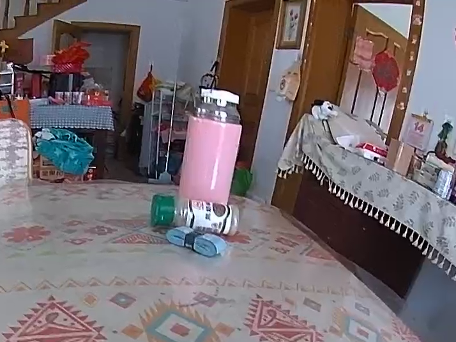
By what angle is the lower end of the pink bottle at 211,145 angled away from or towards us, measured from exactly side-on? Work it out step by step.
Ends: lower 202,202; upper 218,89
Axis, upper to lower (right, down, forward): (-0.18, 0.98, 0.08)
Result: Away by 1 deg.

